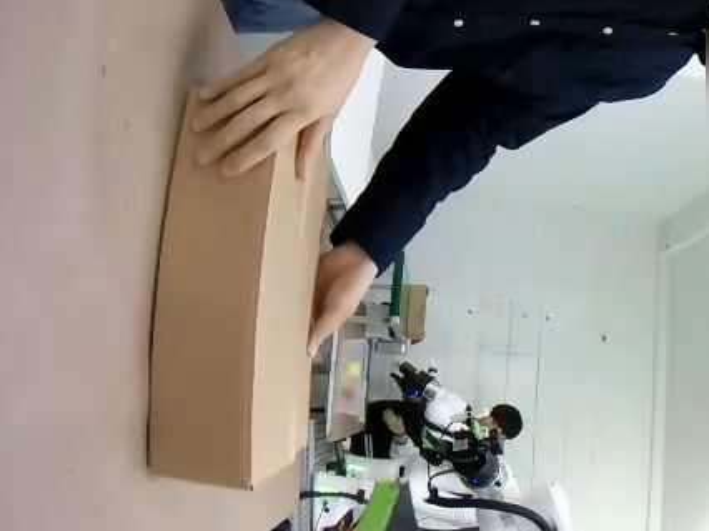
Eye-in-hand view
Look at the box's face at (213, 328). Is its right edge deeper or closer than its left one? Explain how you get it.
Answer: Normal (right, down, forward): x=-0.08, y=-0.18, z=-0.98
Result: Closer.
